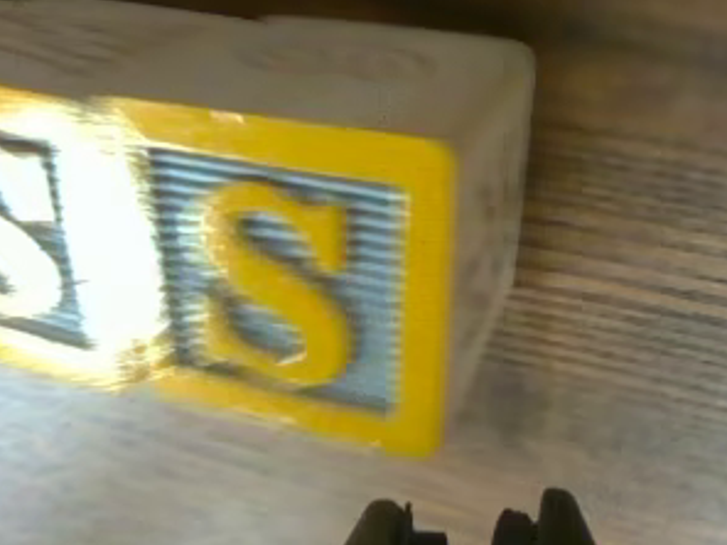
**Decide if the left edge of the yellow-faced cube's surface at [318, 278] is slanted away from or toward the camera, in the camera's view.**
Away

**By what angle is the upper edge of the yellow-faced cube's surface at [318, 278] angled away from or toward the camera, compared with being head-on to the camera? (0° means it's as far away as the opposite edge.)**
32° toward

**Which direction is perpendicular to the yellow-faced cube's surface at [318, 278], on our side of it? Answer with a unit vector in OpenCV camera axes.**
(-0.35, 0.48, -0.81)

